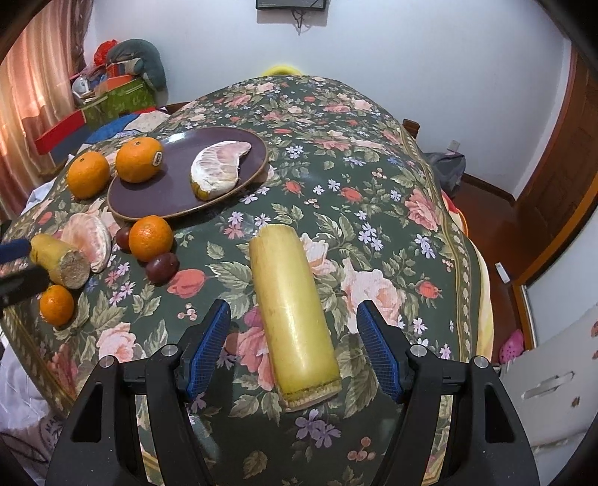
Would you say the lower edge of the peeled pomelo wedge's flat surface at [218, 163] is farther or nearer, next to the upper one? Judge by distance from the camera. nearer
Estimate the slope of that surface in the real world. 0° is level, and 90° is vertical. 8 degrees
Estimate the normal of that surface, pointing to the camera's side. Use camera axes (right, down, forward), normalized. [0.27, -0.66, -0.70]
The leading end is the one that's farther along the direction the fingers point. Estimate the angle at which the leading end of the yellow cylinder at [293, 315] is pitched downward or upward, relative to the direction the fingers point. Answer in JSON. {"direction": "up", "degrees": 40}
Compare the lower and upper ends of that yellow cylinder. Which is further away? the upper end
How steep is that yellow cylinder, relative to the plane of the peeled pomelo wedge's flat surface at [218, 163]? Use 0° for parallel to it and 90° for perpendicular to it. 3 degrees
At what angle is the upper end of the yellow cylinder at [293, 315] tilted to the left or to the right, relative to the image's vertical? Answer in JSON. {"direction": "left", "degrees": 16}
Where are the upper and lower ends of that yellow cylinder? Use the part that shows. [268, 225] and [318, 405]
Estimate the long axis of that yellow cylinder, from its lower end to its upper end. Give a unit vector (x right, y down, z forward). [-0.27, -0.78, 0.56]
